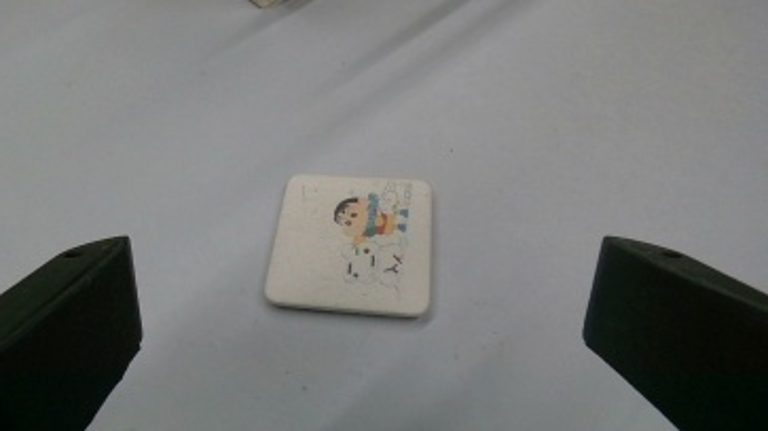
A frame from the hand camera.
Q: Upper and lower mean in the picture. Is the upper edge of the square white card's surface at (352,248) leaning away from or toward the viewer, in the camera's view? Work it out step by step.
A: Normal (right, down, forward): x=0.01, y=-0.57, z=-0.82
Result: Away from the viewer.
